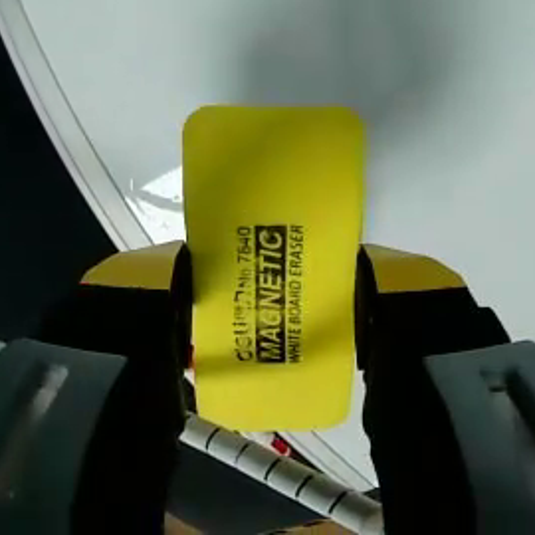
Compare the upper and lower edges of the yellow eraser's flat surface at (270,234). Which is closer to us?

The upper edge.

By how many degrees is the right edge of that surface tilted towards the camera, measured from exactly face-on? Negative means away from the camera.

1

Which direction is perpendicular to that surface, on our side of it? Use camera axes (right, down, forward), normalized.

x=-0.02, y=0.31, z=-0.95

